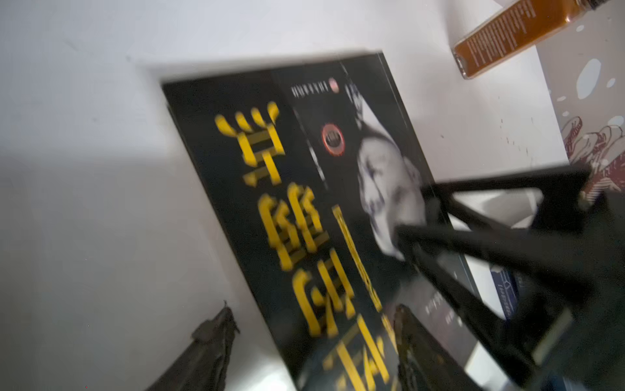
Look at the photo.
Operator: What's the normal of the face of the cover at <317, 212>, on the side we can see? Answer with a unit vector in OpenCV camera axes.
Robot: [0.47, -0.18, -0.86]
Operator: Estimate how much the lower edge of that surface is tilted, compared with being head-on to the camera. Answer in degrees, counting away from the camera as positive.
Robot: -7
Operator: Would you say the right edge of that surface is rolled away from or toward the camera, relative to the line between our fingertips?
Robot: Away
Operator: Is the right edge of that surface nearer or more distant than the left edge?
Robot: More distant
